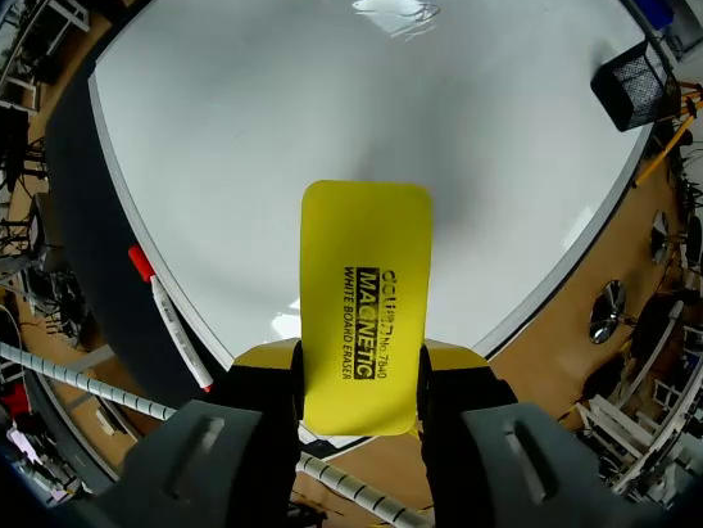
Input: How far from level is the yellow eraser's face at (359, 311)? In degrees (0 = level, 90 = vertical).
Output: 6°
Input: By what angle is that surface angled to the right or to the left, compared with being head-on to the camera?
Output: 3° right
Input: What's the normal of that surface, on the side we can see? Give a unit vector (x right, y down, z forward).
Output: x=0.02, y=0.06, z=-1.00
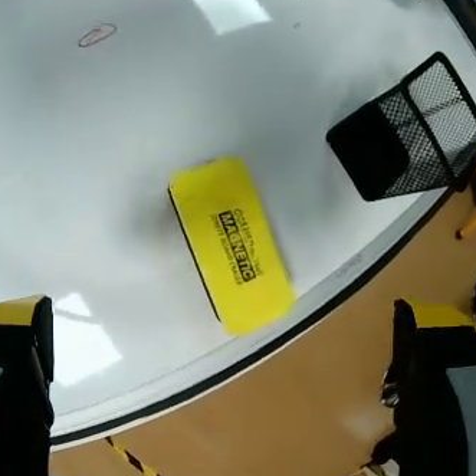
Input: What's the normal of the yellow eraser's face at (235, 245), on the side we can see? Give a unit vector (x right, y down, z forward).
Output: x=0.21, y=0.02, z=-0.98
